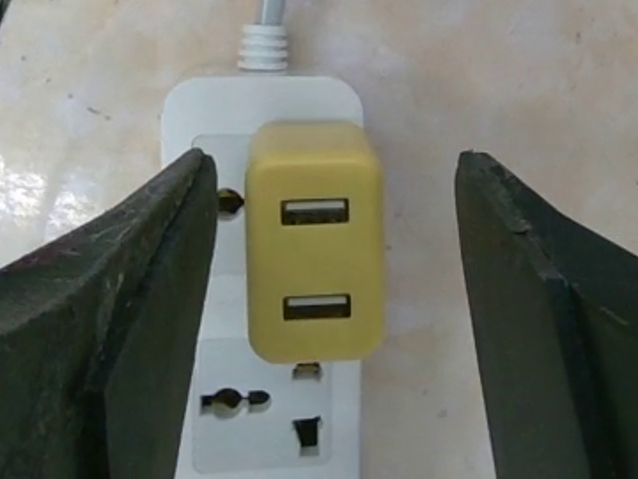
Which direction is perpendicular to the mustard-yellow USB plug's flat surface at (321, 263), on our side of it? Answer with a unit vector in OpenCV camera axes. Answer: (0.07, 0.26, -0.96)
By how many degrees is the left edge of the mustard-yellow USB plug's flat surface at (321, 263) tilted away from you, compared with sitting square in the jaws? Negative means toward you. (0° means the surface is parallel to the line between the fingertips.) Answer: -7
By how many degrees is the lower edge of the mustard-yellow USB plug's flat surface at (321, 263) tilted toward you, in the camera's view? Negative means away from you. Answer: -17
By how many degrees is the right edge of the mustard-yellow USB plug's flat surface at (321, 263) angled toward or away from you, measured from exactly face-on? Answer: 5 degrees away from me
